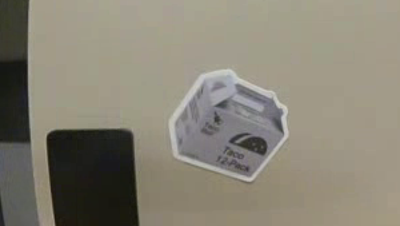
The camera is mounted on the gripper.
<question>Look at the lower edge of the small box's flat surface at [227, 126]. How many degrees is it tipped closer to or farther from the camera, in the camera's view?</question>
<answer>5° farther</answer>
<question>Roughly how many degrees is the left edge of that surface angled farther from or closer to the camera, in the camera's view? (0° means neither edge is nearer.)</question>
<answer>5° closer</answer>
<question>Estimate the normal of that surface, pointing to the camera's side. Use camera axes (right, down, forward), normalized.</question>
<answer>x=0.03, y=0.05, z=-1.00</answer>
